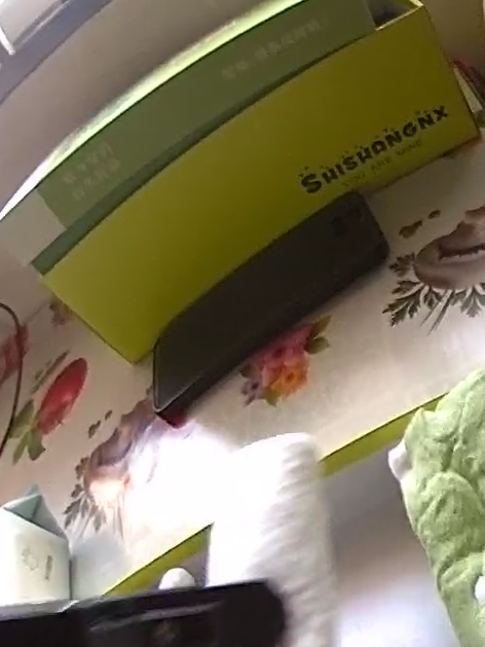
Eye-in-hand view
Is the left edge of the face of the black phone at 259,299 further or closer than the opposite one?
Further.
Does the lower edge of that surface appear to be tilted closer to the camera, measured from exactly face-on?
Yep.
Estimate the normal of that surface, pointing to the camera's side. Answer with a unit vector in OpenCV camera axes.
(-0.62, -0.59, -0.52)
